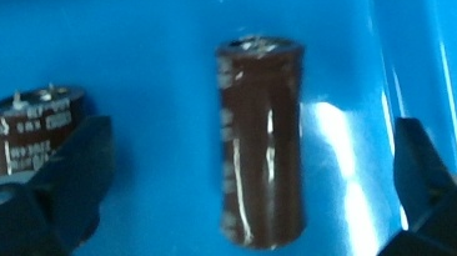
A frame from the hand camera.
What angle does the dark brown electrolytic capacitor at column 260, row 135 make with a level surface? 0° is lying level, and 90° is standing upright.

2 degrees

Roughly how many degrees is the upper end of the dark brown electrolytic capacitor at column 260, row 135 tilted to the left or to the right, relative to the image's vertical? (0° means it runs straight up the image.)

0 degrees

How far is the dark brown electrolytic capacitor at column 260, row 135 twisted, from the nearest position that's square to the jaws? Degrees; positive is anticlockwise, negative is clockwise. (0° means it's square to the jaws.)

-1

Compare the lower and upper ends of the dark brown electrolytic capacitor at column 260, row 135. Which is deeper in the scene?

lower

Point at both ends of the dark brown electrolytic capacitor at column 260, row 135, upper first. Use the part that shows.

column 260, row 36 and column 261, row 248

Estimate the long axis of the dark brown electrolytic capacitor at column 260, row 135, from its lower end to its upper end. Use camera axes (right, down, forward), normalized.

(-0.02, -0.93, -0.36)

